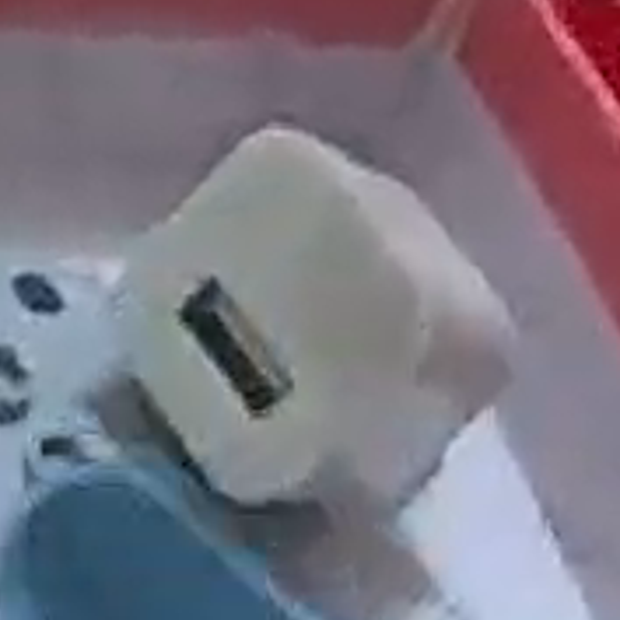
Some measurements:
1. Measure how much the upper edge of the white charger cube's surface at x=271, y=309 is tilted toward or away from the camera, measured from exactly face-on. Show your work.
Normal (right, down, forward): x=-0.32, y=-0.04, z=-0.95
Result: 2° away
